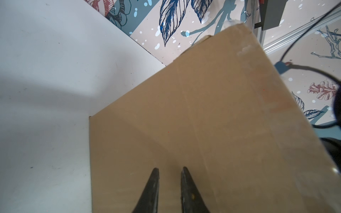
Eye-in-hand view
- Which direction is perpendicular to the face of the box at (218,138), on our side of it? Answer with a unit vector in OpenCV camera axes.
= (-0.50, -0.17, -0.85)
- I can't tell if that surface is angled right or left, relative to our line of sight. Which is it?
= left
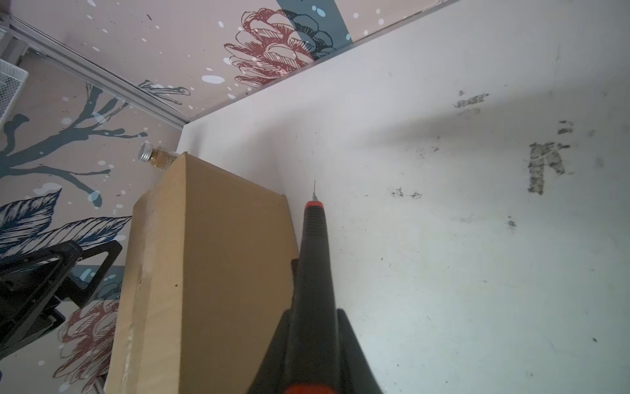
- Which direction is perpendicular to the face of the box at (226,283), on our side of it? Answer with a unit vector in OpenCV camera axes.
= (0.79, -0.46, -0.41)
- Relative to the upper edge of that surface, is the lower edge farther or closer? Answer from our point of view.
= closer
